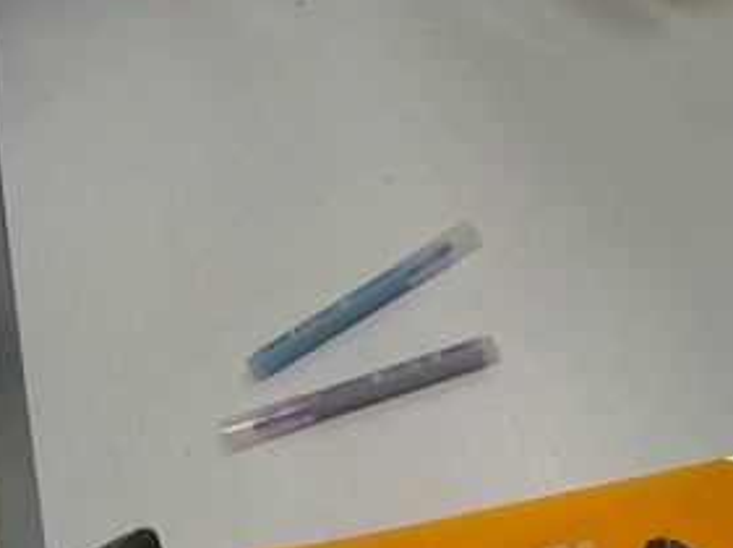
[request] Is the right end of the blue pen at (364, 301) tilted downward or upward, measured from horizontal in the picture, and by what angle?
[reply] 32° upward.
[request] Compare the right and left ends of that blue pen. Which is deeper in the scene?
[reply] The right end.
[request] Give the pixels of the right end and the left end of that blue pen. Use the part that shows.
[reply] (477, 231) and (251, 371)
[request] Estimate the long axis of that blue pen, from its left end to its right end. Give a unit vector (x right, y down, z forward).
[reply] [0.83, -0.51, 0.24]
